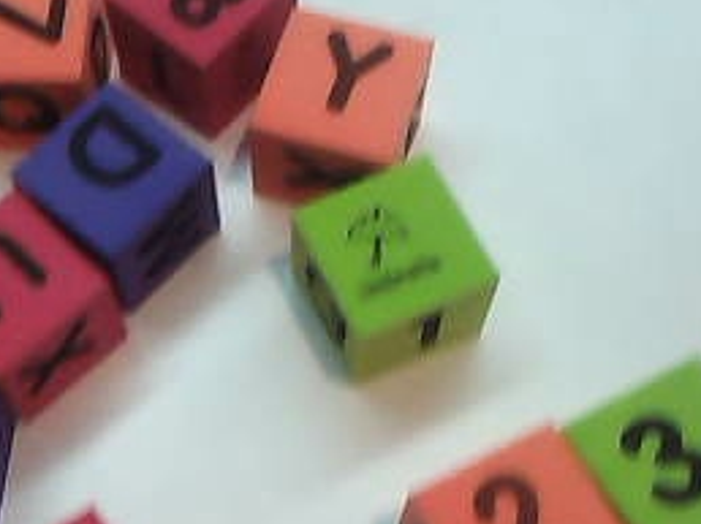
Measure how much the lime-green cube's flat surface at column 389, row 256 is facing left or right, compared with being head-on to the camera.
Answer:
5 degrees right
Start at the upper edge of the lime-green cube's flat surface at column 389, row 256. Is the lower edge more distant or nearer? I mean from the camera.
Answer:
nearer
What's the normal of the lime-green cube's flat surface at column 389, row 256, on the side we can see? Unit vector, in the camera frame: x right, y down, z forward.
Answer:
(0.05, -0.40, -0.92)
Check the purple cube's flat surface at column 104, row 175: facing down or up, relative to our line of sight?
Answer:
up
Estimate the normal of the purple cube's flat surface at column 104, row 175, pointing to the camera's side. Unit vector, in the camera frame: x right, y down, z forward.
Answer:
(0.05, -0.41, -0.91)
